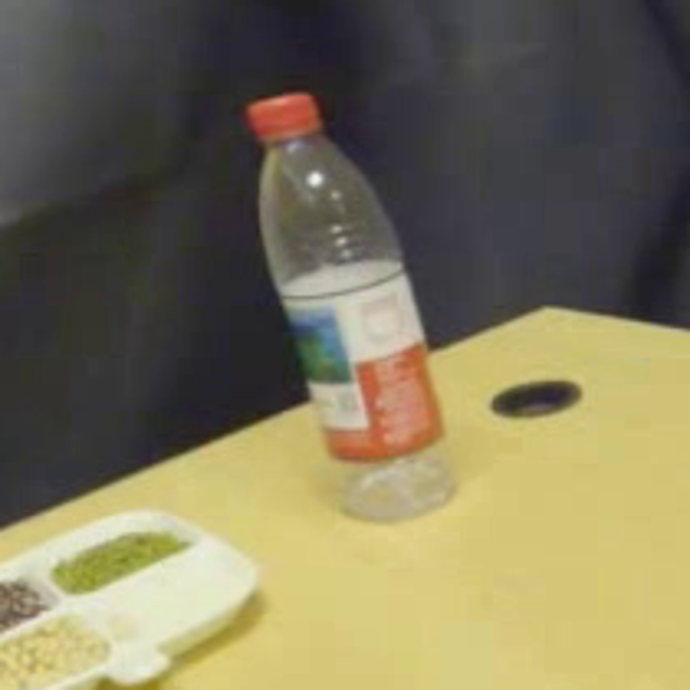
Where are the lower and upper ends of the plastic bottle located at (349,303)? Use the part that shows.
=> (403,517) and (275,95)
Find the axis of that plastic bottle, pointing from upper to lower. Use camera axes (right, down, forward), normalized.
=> x=0.22, y=0.97, z=0.13
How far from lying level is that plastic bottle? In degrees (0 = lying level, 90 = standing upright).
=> 83°.
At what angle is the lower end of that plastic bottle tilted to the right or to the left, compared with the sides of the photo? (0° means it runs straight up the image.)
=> 17° right.
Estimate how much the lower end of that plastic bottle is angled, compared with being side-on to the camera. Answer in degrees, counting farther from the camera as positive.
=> 5
